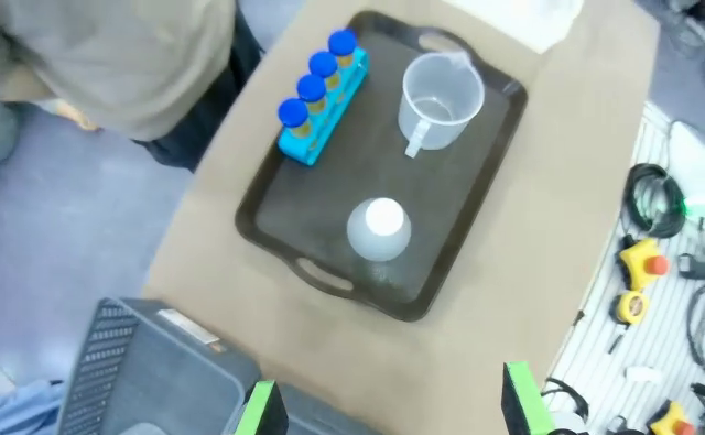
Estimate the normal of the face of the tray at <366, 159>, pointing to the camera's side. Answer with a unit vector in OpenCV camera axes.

x=-0.02, y=-0.14, z=-0.99

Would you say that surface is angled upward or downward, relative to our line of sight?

up

